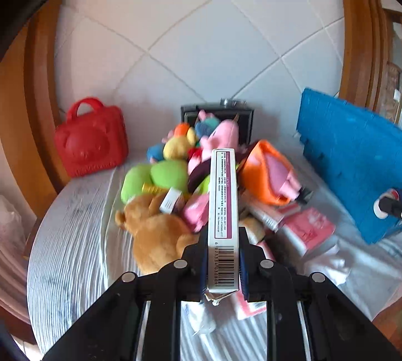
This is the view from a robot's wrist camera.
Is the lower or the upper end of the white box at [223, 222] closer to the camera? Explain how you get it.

Ends: lower [225, 296]; upper [221, 148]
Axis, upper to lower (right, down, forward): (-0.04, 0.86, -0.51)
Result: The lower end

